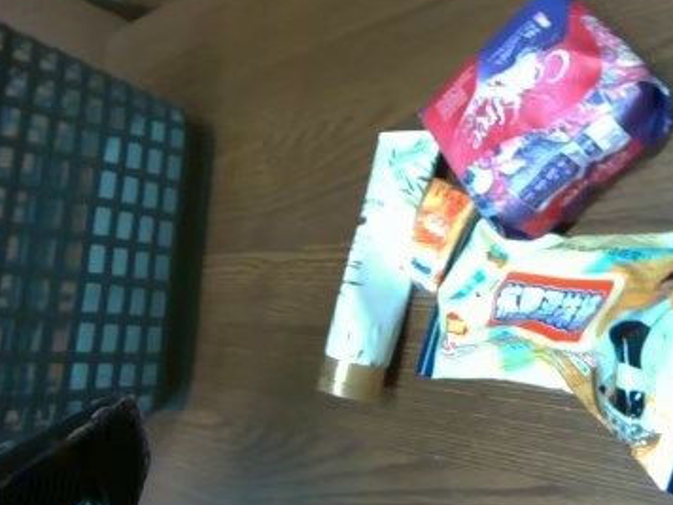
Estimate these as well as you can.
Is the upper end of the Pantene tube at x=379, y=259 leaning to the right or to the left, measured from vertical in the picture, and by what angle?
To the right by 12 degrees.

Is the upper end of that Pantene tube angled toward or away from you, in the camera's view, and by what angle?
Away from me by 4 degrees.

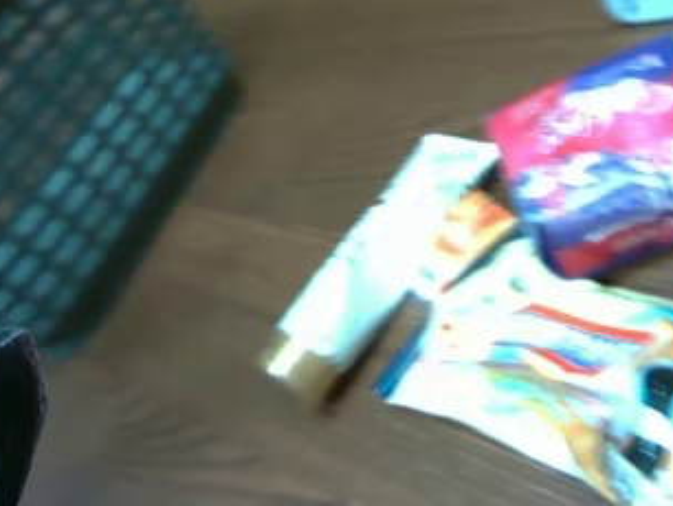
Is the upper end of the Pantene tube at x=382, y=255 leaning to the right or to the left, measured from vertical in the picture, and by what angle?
To the right by 36 degrees.

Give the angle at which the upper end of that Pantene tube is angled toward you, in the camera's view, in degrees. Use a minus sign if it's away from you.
-16

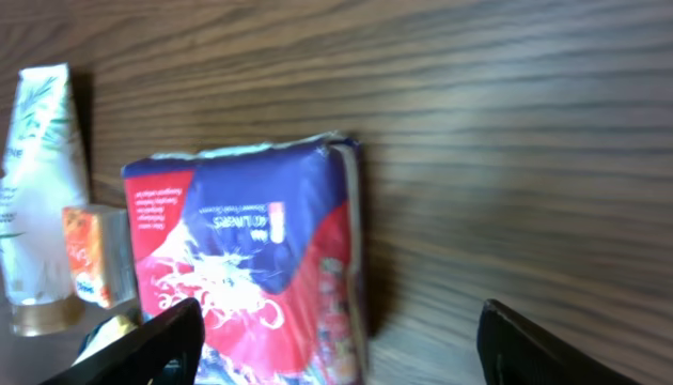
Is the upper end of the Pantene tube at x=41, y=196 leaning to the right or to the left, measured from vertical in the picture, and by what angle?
To the right by 3 degrees.

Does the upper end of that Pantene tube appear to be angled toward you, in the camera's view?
Yes.

